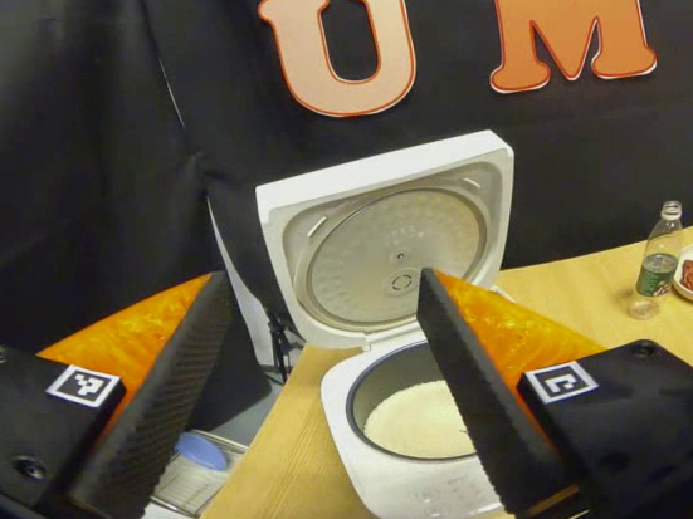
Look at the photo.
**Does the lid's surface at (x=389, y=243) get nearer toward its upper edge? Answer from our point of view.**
Yes.

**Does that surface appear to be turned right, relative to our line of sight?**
Yes.

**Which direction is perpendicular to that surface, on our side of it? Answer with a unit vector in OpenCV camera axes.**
(0.22, 0.65, -0.72)

